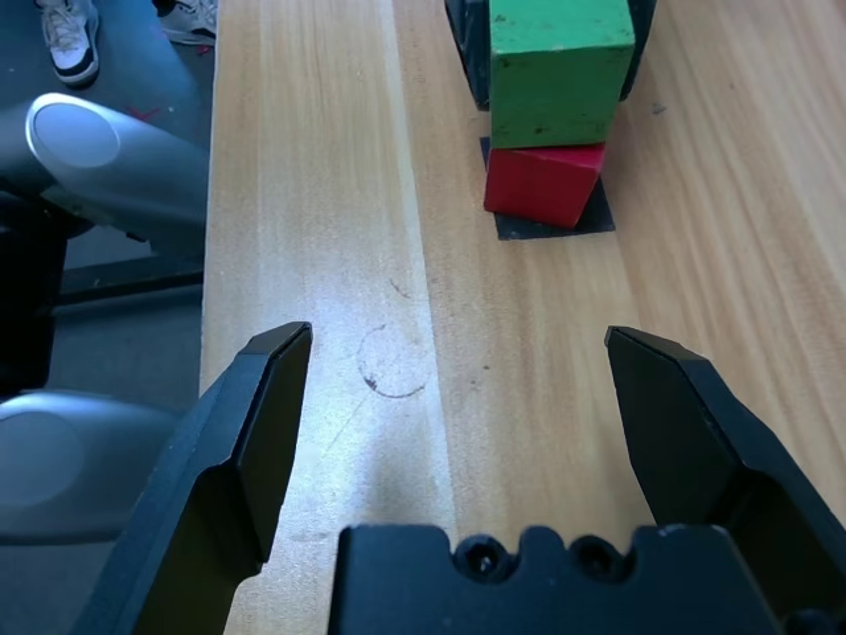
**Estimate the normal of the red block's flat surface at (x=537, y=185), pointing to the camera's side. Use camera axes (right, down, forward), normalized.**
(-0.22, 0.87, -0.43)

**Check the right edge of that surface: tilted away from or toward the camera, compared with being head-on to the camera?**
toward the camera

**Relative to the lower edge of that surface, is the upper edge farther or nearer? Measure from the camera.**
nearer

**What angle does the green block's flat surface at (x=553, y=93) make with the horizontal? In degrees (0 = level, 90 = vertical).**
85°

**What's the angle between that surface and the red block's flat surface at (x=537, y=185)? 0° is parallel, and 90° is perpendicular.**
12°

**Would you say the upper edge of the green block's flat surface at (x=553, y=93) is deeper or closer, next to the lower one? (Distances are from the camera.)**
closer

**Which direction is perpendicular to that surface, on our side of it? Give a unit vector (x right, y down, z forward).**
(-0.01, 0.89, -0.45)

